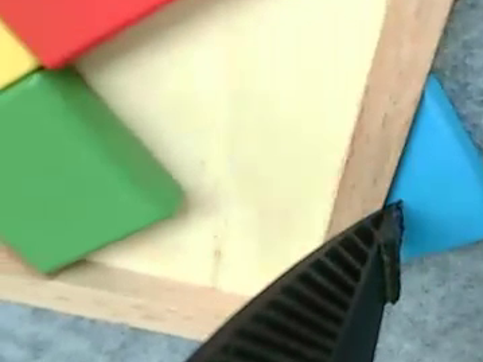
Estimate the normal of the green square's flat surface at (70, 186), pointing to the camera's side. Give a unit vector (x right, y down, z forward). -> x=-0.27, y=0.57, z=-0.78
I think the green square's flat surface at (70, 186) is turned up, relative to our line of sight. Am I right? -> no
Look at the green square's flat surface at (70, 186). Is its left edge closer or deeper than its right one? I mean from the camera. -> deeper
